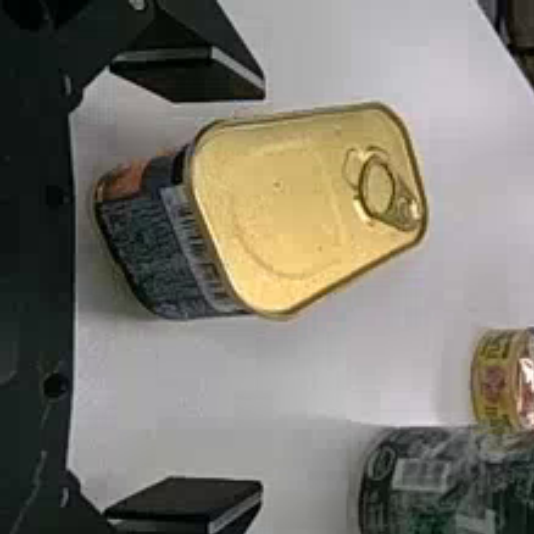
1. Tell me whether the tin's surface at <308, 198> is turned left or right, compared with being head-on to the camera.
Right.
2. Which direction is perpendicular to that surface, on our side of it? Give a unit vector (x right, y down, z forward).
(0.64, -0.11, -0.76)
